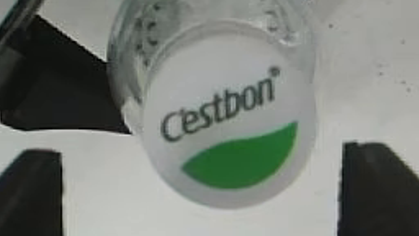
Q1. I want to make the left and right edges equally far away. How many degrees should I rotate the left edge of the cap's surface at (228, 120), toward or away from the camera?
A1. Turn it away from the camera by 2 deg.

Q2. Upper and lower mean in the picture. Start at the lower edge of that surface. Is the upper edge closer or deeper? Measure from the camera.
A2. Closer.

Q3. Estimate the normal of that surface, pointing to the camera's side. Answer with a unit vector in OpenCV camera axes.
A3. x=0.01, y=0.17, z=-0.99

